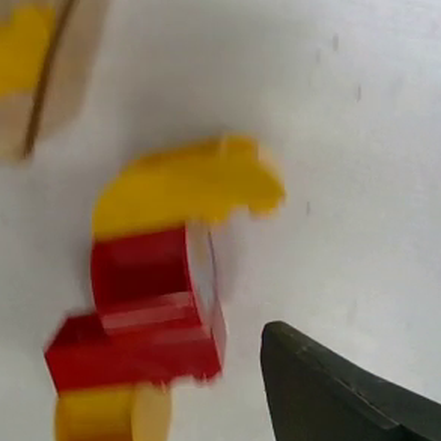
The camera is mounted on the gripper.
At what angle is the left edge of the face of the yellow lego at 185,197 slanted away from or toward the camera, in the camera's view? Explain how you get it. Normal (right, down, forward): x=-0.07, y=0.28, z=-0.96
Result: 7 degrees away
